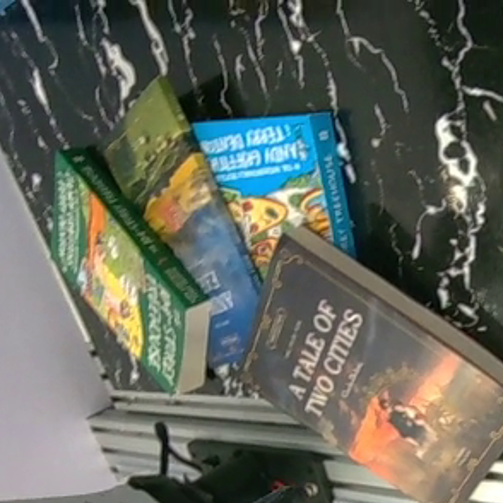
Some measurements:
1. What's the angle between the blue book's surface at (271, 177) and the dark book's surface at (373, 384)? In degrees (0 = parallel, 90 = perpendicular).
7°
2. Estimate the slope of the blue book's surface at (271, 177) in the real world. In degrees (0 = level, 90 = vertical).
2°
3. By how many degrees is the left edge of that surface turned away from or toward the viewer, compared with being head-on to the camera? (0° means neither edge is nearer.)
45° away from the viewer
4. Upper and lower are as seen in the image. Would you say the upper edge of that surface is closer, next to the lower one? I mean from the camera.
Yes
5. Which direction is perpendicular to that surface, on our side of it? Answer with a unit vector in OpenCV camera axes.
(-0.71, 0.29, -0.64)
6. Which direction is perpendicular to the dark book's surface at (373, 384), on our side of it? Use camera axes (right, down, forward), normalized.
(-0.62, 0.33, -0.71)
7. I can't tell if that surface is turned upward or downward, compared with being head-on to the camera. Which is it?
Downward
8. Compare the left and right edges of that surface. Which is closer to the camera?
The right edge
